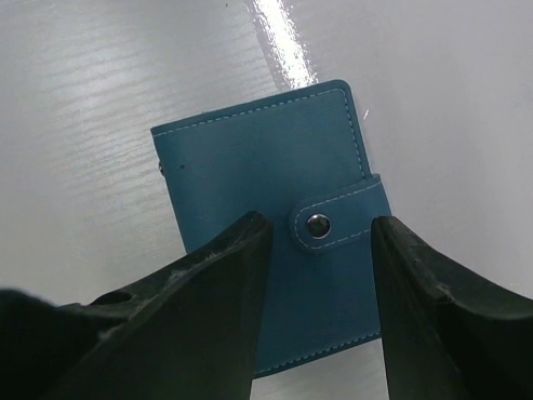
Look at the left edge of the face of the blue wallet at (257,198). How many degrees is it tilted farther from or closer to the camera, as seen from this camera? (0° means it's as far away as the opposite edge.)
1° farther
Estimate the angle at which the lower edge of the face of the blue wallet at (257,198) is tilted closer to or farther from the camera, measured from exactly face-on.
6° farther
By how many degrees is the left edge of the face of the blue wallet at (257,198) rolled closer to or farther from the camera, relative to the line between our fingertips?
8° closer
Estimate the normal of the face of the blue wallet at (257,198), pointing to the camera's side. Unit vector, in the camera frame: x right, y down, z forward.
(0.00, 0.11, -0.99)
